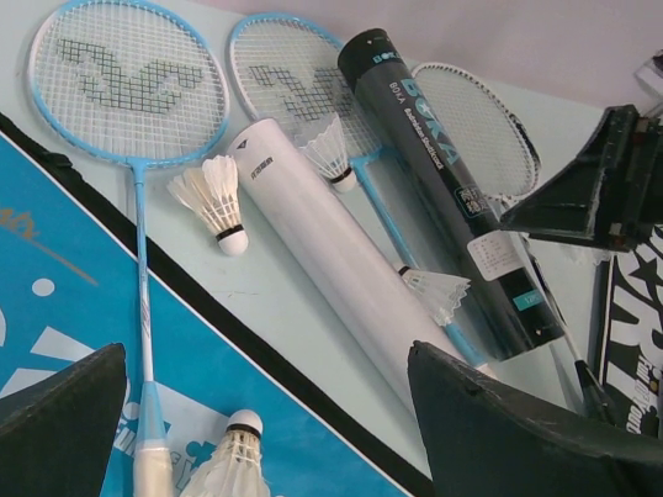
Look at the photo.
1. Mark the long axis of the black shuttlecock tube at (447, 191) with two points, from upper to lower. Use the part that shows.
(358, 34) and (534, 348)
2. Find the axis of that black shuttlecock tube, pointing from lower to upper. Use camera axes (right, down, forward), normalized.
(-0.41, -0.86, 0.30)
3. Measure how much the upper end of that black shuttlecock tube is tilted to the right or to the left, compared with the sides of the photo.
29 degrees left.
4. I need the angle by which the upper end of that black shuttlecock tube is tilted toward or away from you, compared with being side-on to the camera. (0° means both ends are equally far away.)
19 degrees away.
